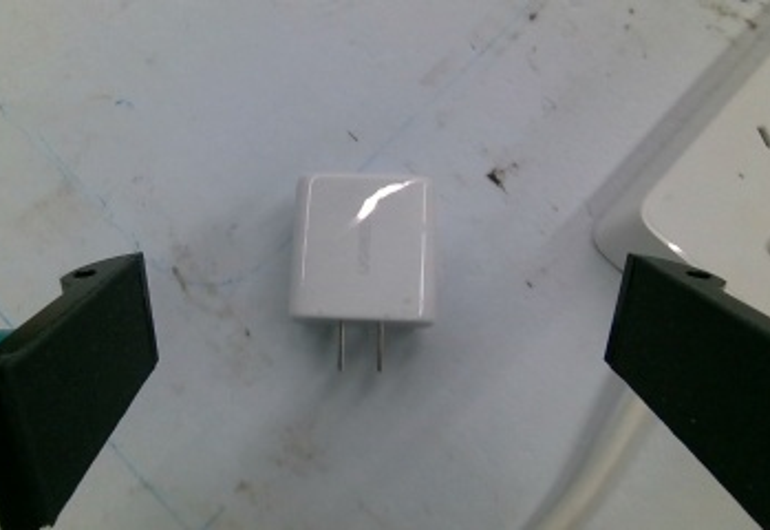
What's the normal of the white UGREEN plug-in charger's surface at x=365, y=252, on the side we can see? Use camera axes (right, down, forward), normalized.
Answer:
x=0.06, y=-0.23, z=-0.97
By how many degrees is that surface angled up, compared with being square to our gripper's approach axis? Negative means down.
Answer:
31
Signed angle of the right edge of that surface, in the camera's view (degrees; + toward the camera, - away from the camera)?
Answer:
-1
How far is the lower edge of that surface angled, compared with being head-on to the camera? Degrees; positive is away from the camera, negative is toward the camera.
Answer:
-15
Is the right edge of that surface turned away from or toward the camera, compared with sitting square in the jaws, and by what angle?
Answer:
toward by 2°
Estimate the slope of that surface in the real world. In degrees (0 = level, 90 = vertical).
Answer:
1°
